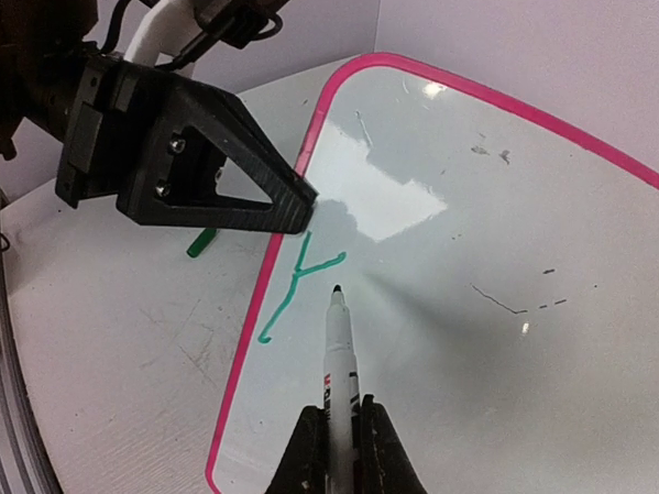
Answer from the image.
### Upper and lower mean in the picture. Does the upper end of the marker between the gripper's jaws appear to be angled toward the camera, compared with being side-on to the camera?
No

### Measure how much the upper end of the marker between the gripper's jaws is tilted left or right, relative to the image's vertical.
3 degrees left

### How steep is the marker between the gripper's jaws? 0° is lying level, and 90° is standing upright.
29 degrees

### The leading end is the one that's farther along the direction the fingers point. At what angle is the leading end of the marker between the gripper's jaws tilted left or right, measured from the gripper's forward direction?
2 degrees left

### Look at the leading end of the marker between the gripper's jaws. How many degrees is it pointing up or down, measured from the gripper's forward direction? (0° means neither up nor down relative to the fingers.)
4 degrees down

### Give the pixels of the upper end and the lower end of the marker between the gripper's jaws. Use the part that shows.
(x=336, y=285) and (x=347, y=493)

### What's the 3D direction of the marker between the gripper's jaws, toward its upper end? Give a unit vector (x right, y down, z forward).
(-0.01, -0.42, 0.91)

